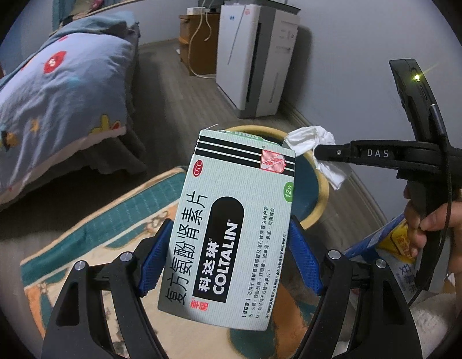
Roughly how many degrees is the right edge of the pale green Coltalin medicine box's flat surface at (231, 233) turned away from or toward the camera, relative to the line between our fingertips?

4 degrees away from the camera

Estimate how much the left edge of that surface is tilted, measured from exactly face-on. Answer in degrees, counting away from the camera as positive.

-5

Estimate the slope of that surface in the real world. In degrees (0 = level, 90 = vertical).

18 degrees

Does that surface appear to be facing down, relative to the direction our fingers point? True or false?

False

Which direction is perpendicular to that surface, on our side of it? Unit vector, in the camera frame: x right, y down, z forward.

x=0.08, y=-0.30, z=-0.95

